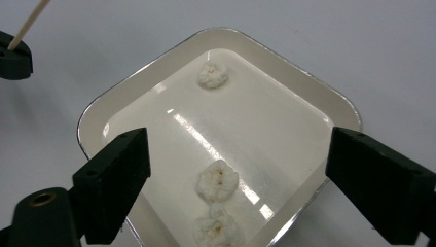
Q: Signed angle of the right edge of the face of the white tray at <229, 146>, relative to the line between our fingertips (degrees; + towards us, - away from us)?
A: 6
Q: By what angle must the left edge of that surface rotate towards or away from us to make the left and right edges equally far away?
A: Turn it towards us by 3 degrees
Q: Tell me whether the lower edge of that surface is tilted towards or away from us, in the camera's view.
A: Towards us
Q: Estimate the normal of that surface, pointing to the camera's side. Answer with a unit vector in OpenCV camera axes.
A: (-0.09, -0.51, -0.86)
